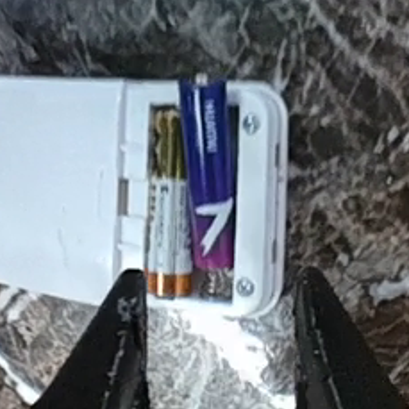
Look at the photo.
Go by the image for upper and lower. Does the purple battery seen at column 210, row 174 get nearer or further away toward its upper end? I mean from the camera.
Nearer
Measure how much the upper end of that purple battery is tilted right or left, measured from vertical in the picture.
Left by 4°
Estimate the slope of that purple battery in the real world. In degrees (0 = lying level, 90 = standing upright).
7°
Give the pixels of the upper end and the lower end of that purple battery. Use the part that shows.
column 204, row 79 and column 217, row 269
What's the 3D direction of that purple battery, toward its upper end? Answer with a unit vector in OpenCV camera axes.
[-0.07, -0.98, -0.21]
